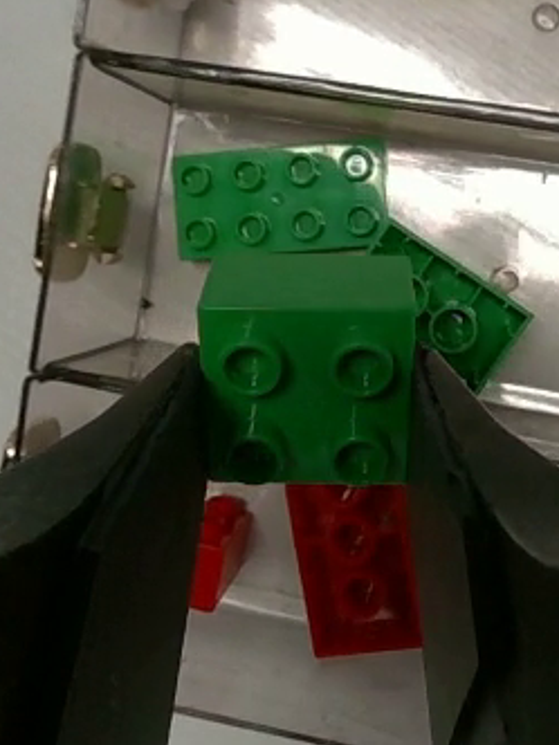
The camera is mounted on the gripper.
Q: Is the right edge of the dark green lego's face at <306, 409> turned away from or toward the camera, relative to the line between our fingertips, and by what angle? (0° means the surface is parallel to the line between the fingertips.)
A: 1 degree away
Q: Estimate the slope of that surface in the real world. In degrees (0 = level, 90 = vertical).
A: 20 degrees
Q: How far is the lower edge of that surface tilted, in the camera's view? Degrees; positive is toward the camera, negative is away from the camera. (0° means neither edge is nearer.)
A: -29
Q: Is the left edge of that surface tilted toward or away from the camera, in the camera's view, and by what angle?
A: 2 degrees away
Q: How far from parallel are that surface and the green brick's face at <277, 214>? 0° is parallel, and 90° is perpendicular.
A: 21 degrees
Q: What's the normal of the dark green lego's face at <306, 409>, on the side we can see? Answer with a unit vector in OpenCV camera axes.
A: x=-0.06, y=0.44, z=-0.89
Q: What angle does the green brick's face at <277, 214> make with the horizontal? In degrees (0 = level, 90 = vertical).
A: 0 degrees
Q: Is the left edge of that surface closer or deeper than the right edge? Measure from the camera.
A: Deeper
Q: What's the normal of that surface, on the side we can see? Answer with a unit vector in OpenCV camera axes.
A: x=-0.21, y=0.13, z=-0.97
